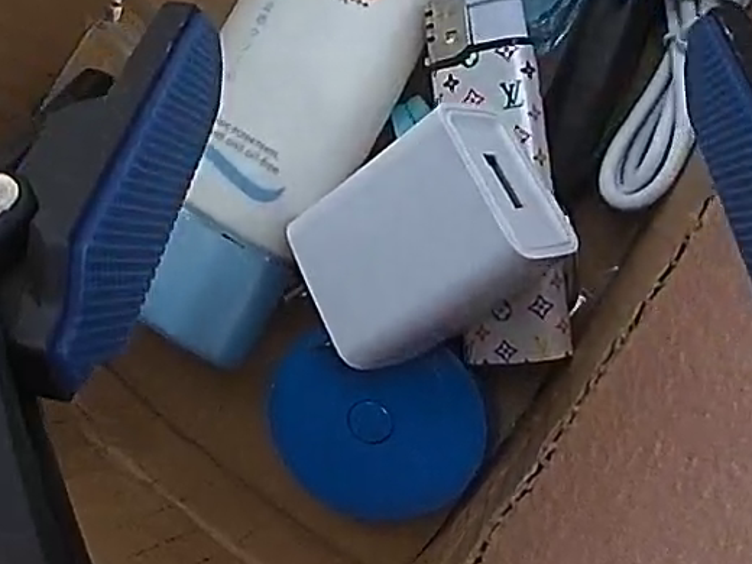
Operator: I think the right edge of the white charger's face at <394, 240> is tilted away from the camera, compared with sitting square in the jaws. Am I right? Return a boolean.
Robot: False
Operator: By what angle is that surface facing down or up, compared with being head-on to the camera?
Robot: Down by 6°
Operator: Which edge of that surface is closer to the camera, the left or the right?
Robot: The right edge
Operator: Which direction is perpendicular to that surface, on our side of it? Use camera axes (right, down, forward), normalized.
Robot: (-0.59, 0.12, -0.80)
